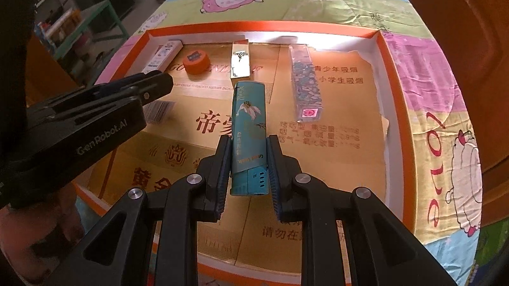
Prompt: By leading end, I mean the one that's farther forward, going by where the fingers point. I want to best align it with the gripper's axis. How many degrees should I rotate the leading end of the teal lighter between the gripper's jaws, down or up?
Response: turn it 40 deg down

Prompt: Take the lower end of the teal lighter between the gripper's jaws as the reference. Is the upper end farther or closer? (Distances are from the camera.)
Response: farther

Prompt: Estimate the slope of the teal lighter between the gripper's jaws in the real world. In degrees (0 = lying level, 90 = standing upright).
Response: 4 deg

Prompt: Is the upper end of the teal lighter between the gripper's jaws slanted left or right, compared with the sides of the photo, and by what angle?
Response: 2 deg left

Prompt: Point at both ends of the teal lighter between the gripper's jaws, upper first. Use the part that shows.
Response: (247, 80) and (251, 195)

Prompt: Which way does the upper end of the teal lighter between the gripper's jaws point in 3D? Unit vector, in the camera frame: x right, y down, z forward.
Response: [-0.04, -0.94, 0.33]

